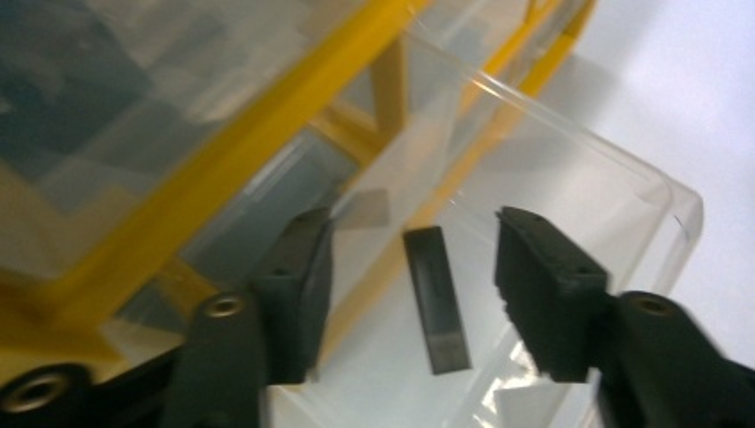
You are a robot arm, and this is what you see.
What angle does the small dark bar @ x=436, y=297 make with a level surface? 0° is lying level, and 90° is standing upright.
3°
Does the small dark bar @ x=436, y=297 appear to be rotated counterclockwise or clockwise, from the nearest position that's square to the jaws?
counterclockwise
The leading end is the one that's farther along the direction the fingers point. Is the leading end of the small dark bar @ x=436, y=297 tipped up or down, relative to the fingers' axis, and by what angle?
52° up
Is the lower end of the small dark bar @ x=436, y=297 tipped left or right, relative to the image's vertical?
right
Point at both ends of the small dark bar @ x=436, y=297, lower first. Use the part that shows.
x=453, y=372 and x=420, y=228
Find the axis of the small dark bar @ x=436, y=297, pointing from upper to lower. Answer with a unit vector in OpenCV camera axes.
(0.18, 0.92, -0.34)
